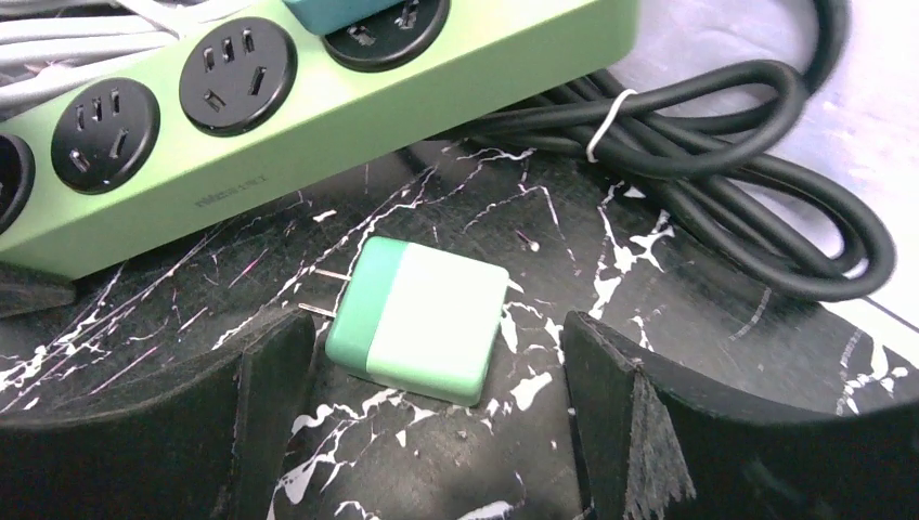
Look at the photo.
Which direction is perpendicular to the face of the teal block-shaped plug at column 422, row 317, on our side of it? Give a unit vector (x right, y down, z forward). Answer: x=-0.05, y=-0.40, z=-0.92
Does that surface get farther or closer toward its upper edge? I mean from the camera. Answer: Farther.
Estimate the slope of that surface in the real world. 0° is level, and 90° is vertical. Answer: 3°.
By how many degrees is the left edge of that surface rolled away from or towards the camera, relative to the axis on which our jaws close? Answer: 4° away.
